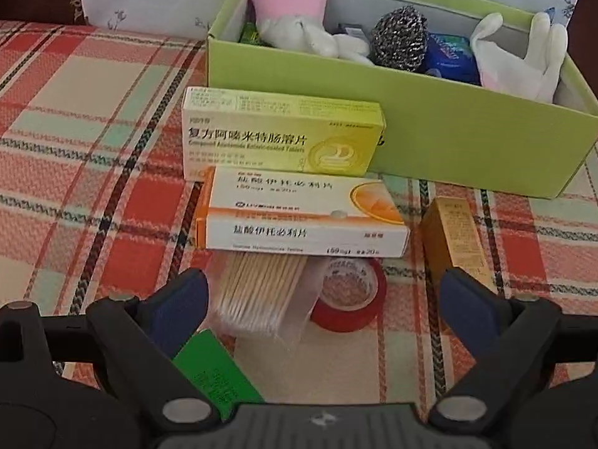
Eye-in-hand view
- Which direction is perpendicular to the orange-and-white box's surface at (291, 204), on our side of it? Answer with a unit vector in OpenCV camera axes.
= [0.11, -0.85, -0.52]
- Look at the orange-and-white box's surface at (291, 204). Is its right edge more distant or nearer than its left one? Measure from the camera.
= more distant
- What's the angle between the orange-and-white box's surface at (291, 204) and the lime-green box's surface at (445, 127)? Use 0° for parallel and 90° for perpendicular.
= 67°
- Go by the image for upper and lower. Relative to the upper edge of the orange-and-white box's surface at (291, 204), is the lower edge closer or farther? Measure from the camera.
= closer
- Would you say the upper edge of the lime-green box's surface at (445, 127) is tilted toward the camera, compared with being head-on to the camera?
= yes
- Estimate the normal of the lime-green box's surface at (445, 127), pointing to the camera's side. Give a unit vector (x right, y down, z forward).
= [-0.09, 0.81, -0.58]
